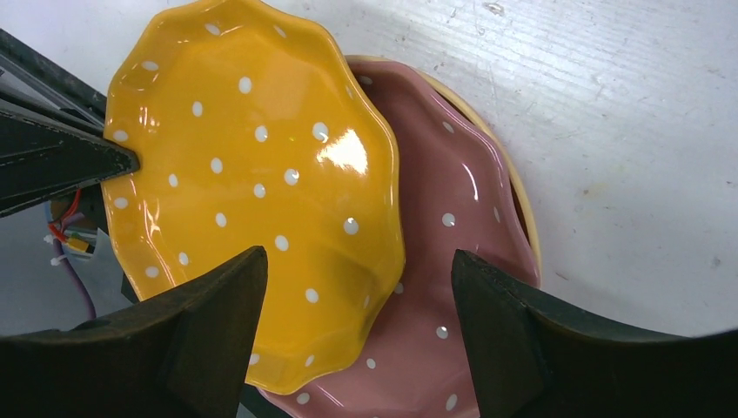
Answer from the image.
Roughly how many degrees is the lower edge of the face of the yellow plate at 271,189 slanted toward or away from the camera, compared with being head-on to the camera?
10 deg away

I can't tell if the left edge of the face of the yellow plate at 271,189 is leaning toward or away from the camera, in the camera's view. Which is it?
away

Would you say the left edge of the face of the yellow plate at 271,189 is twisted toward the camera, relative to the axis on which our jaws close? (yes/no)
no

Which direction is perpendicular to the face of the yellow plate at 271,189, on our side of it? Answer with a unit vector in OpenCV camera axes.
(-0.44, 0.18, -0.88)

